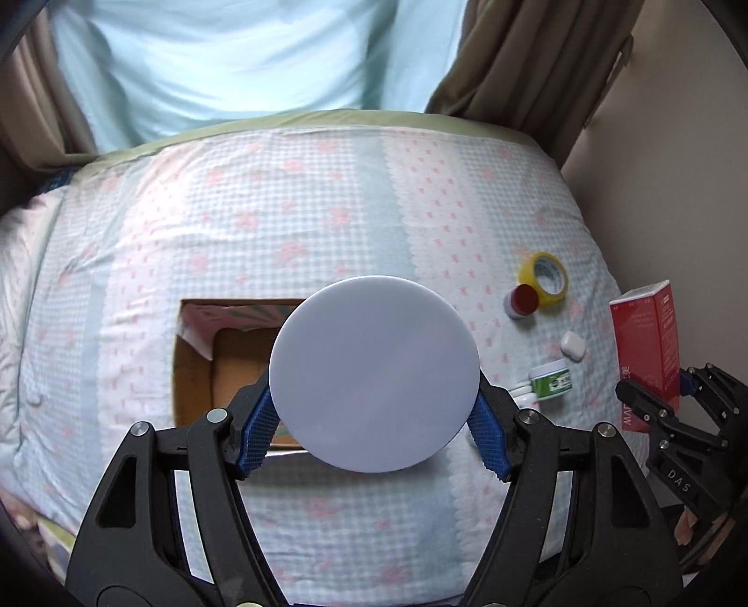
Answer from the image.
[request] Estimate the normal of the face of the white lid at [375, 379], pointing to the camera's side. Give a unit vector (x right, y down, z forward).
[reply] [0.04, -0.13, -0.99]
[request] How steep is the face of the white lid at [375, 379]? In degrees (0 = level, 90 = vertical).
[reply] 13°
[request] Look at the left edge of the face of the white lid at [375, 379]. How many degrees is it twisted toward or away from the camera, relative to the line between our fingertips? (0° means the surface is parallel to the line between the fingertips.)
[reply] Toward by 2°
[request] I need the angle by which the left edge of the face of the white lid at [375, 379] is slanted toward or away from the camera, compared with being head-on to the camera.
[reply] Toward by 3°
